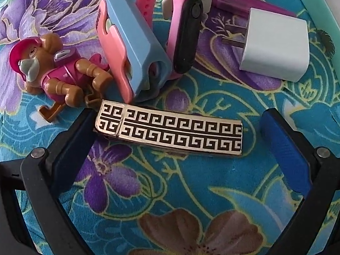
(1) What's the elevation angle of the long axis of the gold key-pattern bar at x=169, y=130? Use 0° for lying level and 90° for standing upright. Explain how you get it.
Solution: Ends: left x=96, y=115; right x=243, y=138
Axis, right to left (right, down, forward): x=-0.99, y=-0.16, z=0.06
Up: x=-0.10, y=-0.18, z=-0.98
Result: 4°.
